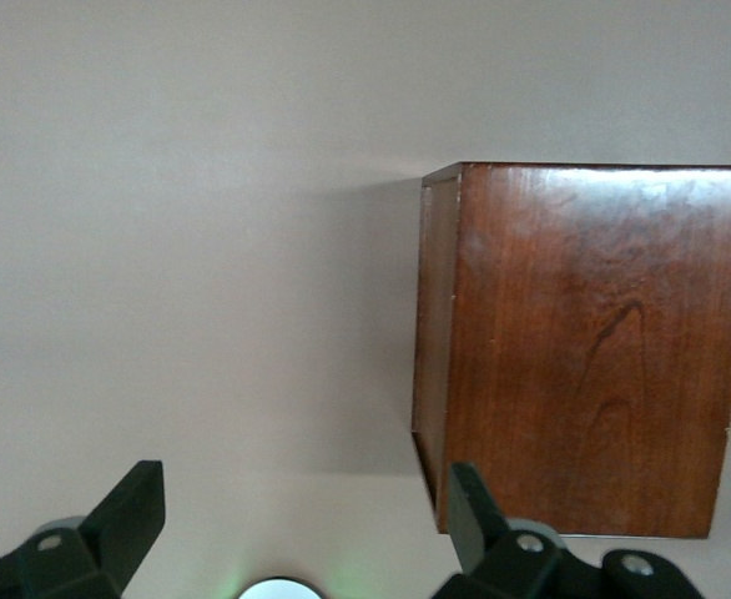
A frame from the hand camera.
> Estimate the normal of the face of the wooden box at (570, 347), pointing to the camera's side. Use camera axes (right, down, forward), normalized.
x=0.03, y=0.18, z=-0.98
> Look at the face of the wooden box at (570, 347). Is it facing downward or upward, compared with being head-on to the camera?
Down
